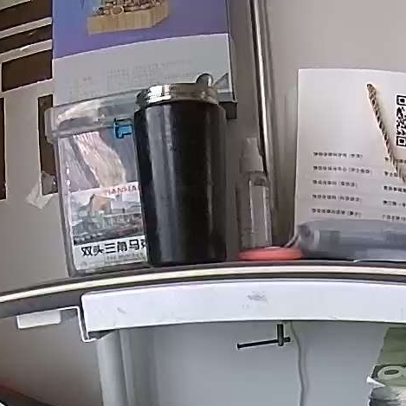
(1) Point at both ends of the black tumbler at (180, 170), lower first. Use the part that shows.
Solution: (188, 264) and (173, 77)
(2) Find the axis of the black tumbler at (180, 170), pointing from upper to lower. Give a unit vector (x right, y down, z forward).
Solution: x=0.08, y=0.99, z=-0.08
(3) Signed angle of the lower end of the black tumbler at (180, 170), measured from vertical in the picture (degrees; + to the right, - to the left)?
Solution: 5
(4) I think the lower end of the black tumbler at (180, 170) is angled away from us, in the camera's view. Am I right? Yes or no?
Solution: No
